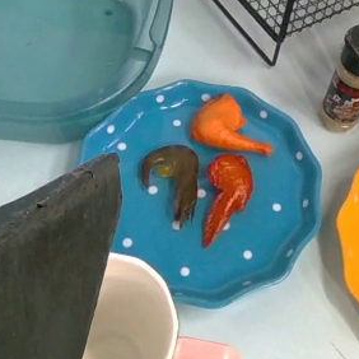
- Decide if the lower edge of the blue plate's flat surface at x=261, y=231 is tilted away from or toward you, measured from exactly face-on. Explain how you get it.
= Normal (right, down, forward): x=0.01, y=-0.45, z=-0.89
Result: toward me
